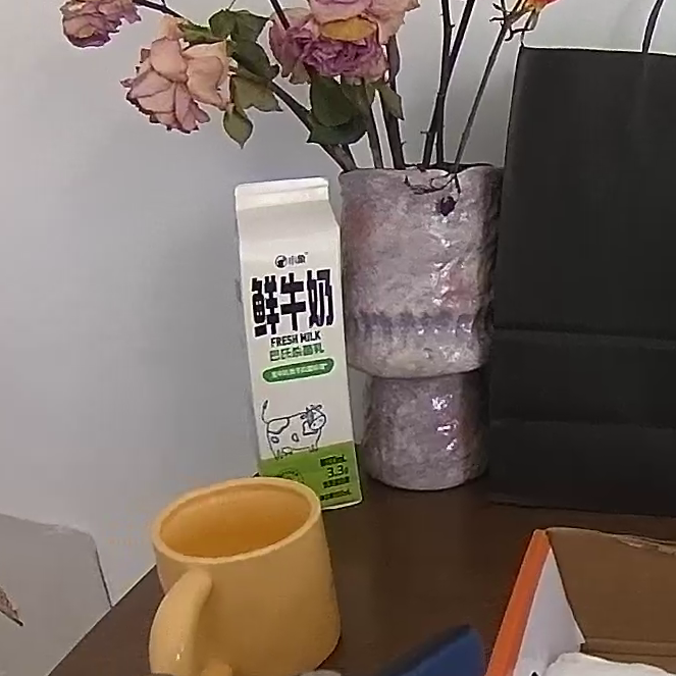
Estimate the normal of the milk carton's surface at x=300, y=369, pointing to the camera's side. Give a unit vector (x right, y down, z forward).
x=0.21, y=0.18, z=-0.96

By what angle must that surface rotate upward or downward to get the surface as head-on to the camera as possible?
turn it up by 13 degrees

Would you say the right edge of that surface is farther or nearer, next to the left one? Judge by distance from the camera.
farther

